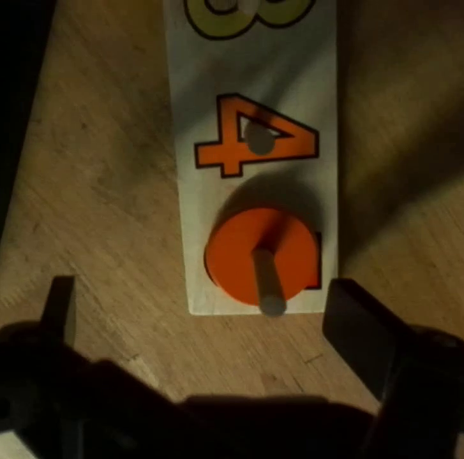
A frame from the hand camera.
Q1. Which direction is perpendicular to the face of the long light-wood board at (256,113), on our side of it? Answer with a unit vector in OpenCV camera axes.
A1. x=0.01, y=0.22, z=-0.97

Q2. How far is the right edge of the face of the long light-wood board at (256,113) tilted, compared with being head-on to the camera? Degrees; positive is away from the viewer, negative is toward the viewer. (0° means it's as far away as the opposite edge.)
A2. 3

